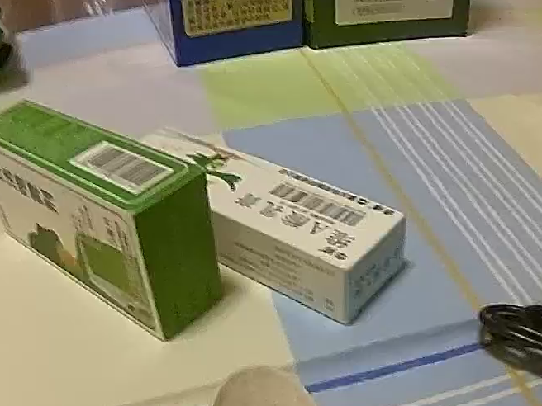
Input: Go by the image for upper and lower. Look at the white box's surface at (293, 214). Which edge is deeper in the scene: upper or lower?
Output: The upper edge.
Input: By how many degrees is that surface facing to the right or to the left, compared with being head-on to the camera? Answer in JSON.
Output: {"direction": "left", "degrees": 3}
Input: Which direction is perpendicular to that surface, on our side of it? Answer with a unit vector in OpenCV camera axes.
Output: x=-0.05, y=-0.82, z=-0.57
